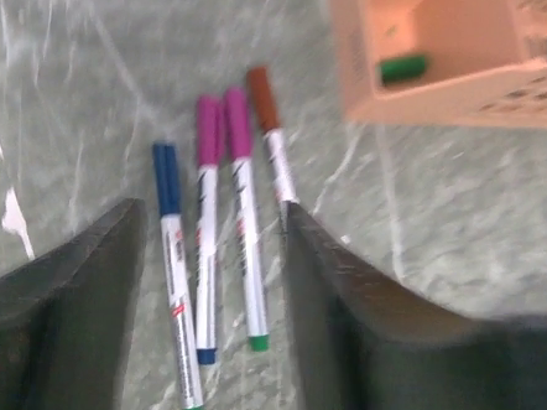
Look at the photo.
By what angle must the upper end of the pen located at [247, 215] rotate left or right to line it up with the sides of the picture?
turn it 5° right

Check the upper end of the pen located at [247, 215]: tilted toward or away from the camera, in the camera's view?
away from the camera

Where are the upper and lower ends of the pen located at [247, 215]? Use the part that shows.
[235, 88] and [259, 350]

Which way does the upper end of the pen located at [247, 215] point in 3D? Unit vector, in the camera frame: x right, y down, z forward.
[-0.10, -0.98, 0.16]

